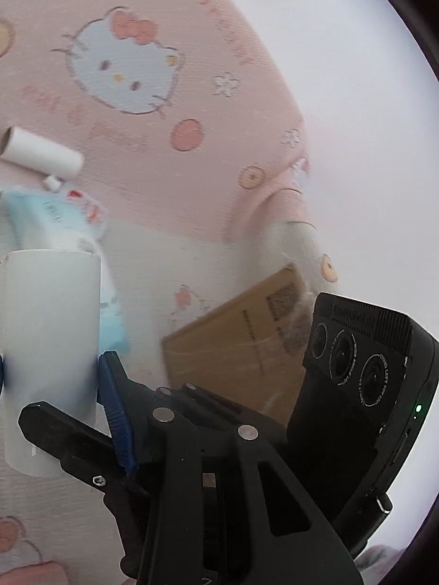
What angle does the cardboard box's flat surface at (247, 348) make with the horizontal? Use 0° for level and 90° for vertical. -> 88°.
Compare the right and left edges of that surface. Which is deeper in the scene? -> The left edge.
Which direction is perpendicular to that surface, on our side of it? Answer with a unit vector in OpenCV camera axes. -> [-0.47, -0.09, -0.88]
